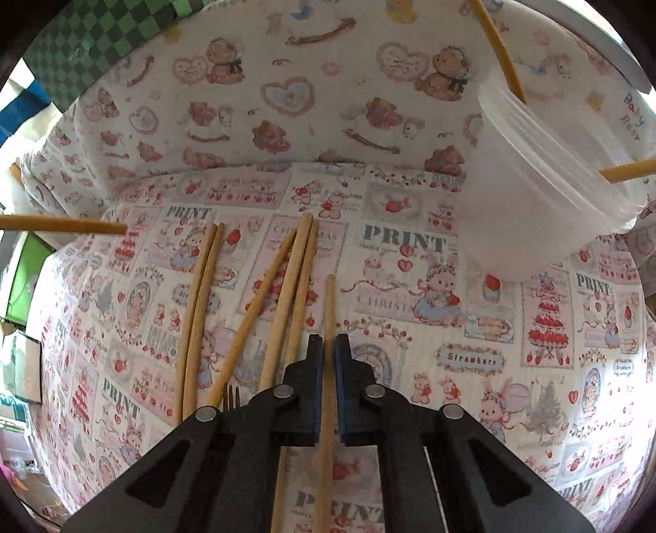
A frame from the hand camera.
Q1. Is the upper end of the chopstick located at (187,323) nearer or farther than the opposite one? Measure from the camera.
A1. Farther

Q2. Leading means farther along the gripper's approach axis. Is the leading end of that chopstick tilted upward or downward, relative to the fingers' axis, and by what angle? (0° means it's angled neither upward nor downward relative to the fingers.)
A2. 53° up

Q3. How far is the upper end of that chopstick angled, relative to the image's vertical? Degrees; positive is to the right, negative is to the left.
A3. 10

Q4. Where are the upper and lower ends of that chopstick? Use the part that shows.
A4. (212,223) and (177,425)

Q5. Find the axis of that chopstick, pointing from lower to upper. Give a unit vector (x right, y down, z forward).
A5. [0.06, -0.91, 0.42]

